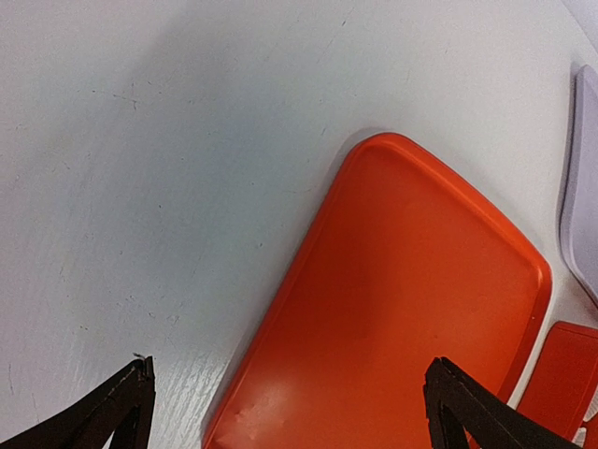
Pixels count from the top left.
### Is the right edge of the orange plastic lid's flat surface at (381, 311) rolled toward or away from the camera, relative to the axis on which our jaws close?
Away.

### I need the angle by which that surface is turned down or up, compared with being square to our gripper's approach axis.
Up by 25°.

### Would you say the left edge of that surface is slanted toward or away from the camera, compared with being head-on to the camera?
Toward.

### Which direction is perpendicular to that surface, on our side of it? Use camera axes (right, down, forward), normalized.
x=0.28, y=0.02, z=-0.96

